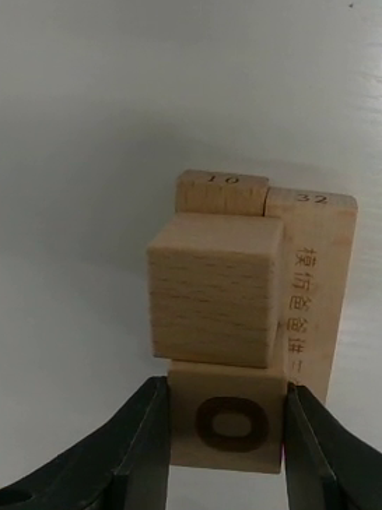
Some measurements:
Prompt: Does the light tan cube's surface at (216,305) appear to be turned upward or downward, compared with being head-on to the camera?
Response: down

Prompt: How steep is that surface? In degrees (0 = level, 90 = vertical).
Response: 1°

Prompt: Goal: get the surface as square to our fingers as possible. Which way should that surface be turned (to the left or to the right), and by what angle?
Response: turn it 10° right

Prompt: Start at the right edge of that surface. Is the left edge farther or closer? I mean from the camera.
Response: farther

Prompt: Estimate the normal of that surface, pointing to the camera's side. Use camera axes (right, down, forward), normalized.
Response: (-0.22, 0.33, -0.92)

